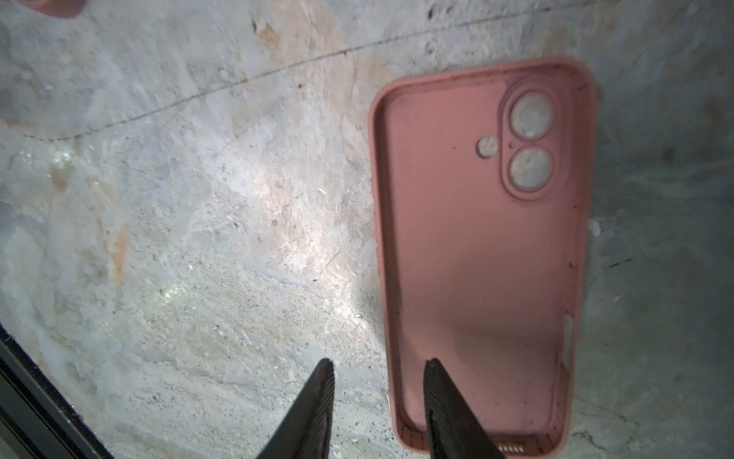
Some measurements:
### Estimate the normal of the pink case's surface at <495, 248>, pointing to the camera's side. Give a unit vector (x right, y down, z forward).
(-0.16, 0.23, -0.96)

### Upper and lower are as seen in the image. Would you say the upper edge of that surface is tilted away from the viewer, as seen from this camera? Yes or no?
No.

